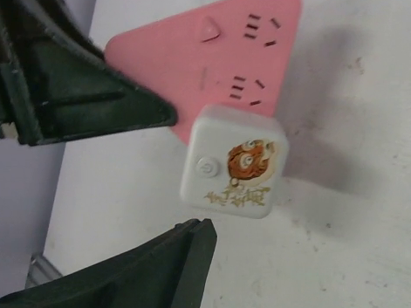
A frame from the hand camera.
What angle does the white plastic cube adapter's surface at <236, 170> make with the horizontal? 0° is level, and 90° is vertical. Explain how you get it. Normal (right, down, forward): [-0.15, 0.29, -0.94]
Up: [-0.79, -0.15, -0.60]
Result: 50 deg
